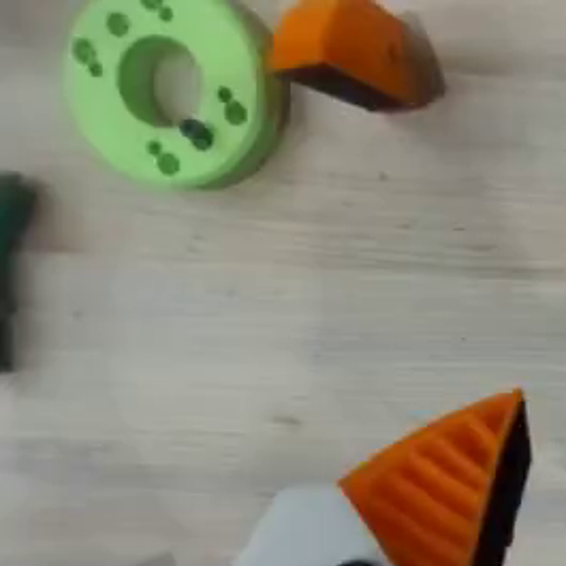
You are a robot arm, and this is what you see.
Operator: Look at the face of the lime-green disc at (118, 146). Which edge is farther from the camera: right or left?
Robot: the left edge
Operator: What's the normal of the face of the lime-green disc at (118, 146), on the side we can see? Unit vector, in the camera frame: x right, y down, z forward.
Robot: [-0.49, 0.05, -0.87]
